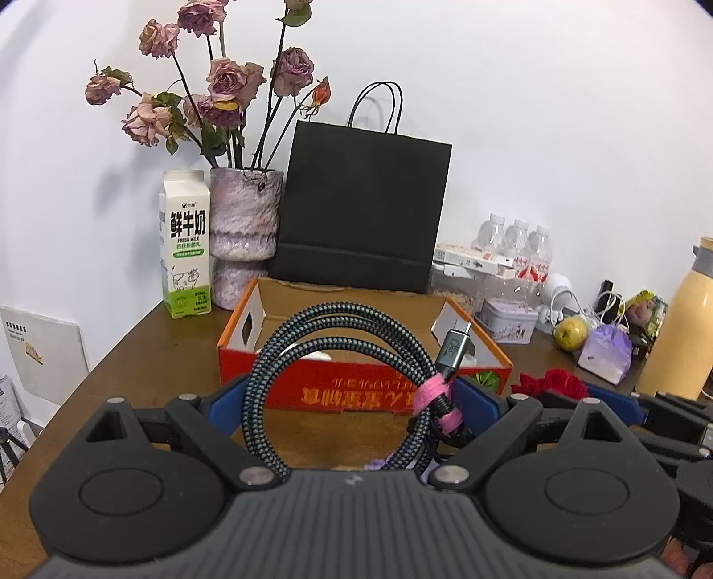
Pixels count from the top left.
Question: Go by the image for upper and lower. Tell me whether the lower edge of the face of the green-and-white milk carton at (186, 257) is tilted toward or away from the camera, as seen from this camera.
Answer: Away from the camera.

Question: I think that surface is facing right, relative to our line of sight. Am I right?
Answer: Yes.

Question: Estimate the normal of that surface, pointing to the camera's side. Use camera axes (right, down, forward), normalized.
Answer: x=0.67, y=0.32, z=-0.67

